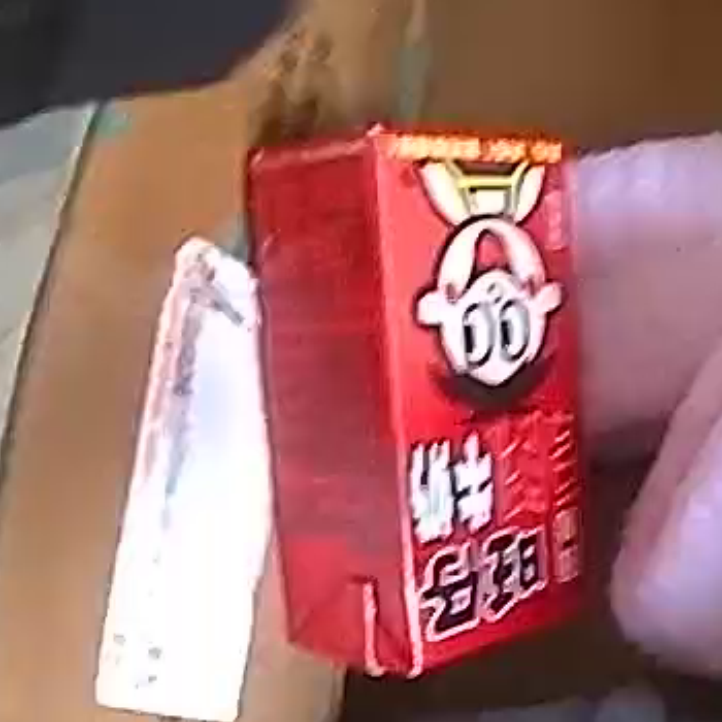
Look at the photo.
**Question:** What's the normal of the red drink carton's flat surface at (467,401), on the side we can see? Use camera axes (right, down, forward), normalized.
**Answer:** x=0.65, y=-0.01, z=-0.76

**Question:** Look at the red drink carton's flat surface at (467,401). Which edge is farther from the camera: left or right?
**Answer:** Right

